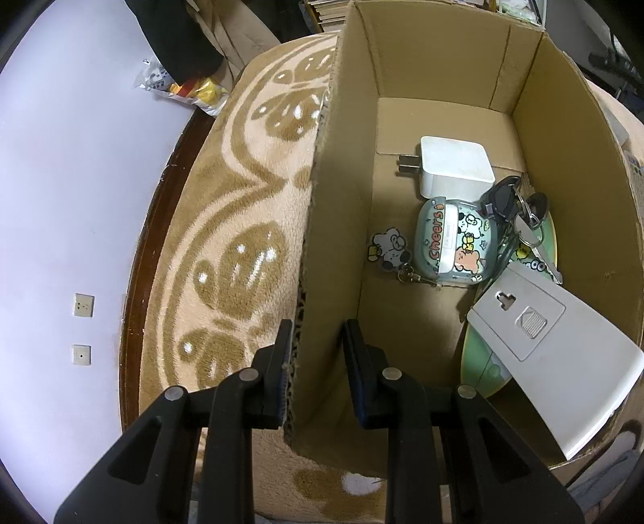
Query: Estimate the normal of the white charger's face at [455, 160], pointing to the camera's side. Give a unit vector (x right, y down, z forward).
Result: (-0.21, -0.45, -0.87)
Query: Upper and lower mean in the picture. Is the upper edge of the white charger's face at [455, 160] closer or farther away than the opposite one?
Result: Farther away
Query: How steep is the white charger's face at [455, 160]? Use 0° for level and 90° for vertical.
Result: 16°
